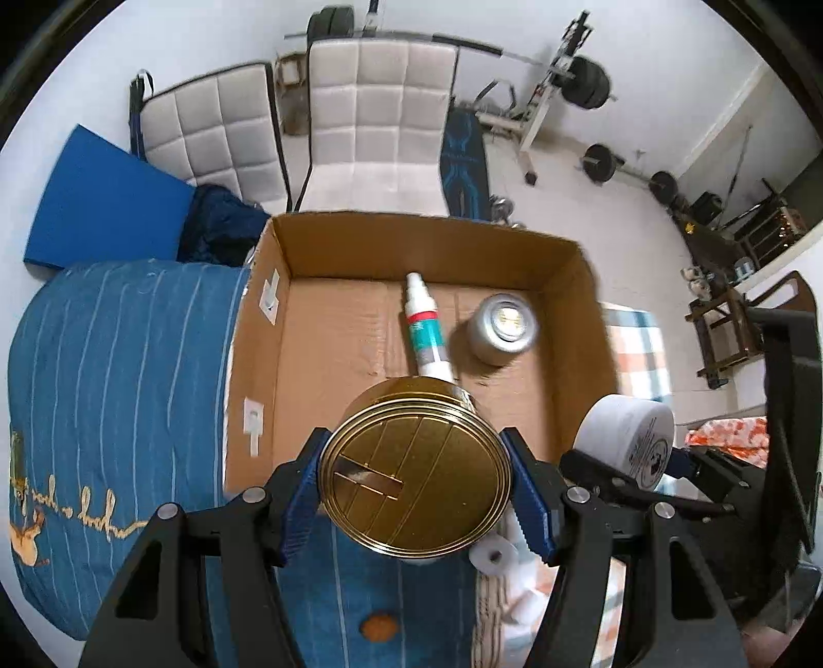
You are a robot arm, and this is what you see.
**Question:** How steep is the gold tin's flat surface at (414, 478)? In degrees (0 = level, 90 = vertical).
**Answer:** 18°

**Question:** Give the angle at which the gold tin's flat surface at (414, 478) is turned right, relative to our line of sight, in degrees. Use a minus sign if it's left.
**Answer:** 0

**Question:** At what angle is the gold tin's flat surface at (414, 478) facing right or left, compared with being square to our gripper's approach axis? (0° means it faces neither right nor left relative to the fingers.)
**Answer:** 1° left

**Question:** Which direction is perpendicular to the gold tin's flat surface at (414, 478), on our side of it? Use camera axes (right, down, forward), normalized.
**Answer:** (-0.01, -0.07, -1.00)

